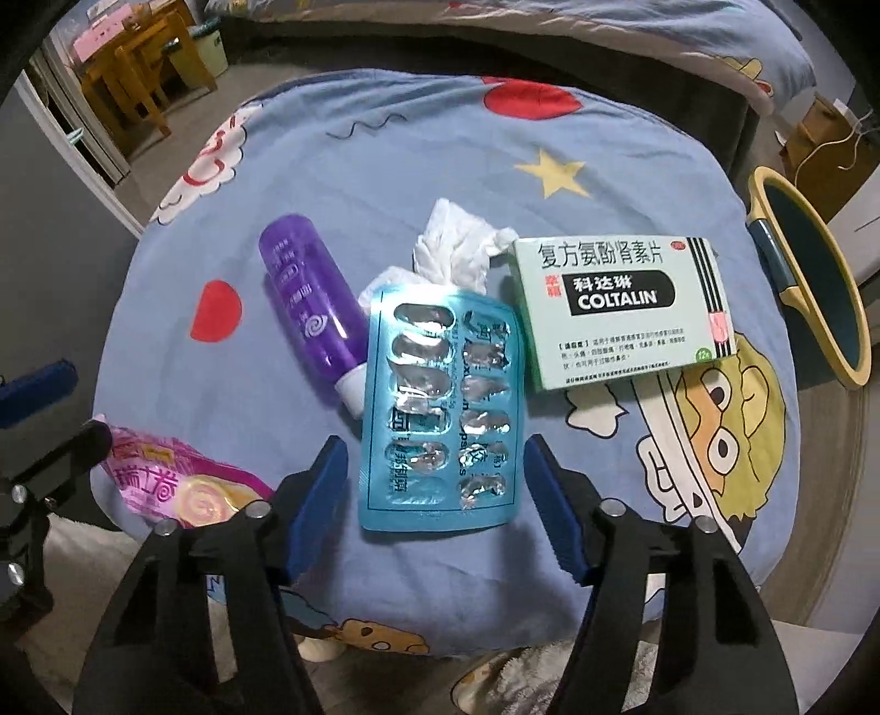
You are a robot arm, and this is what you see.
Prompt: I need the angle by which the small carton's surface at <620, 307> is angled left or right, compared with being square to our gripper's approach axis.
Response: 2° left

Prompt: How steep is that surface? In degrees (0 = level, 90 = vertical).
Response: 9°

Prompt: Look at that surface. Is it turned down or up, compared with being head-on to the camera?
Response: Up

